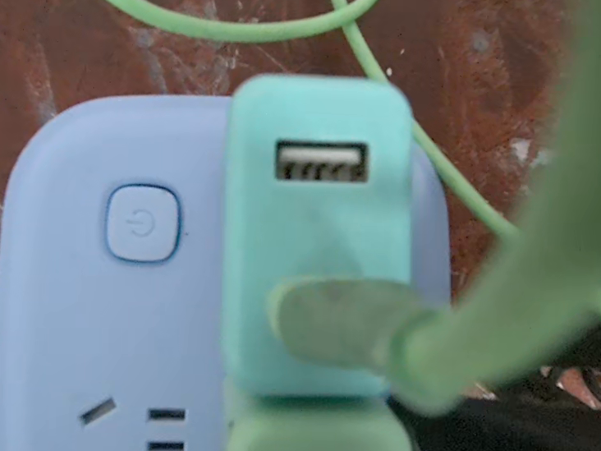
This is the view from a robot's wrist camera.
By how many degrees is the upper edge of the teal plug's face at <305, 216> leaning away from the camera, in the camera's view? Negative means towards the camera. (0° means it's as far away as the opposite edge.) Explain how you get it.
Normal (right, down, forward): x=0.09, y=-0.01, z=-1.00
Result: 2
